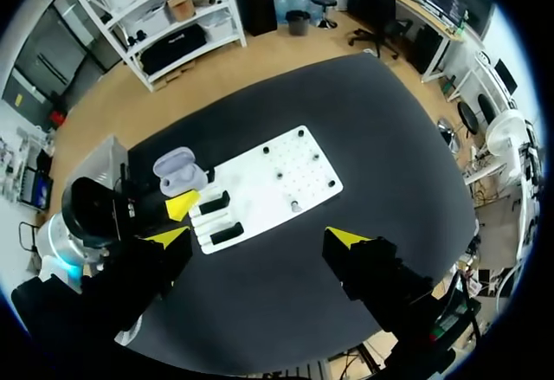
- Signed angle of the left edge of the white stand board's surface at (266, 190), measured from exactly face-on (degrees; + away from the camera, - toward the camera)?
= 7
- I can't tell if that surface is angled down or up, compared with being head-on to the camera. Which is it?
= Up.
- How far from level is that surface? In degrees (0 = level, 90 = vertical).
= 0°.
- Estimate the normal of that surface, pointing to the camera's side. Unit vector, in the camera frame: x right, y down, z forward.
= [-0.07, -0.21, -0.97]
